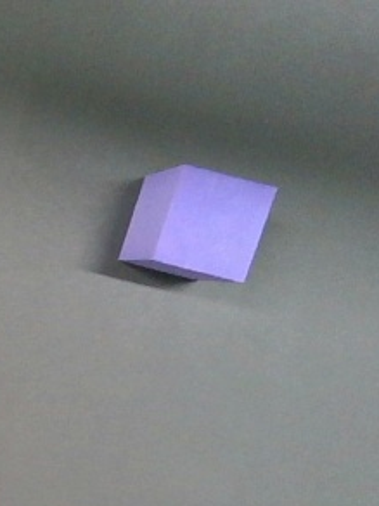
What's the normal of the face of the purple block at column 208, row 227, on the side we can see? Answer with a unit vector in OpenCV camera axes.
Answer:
[0.39, 0.00, -0.92]
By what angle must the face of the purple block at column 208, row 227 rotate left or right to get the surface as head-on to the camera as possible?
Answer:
turn it left by 24°
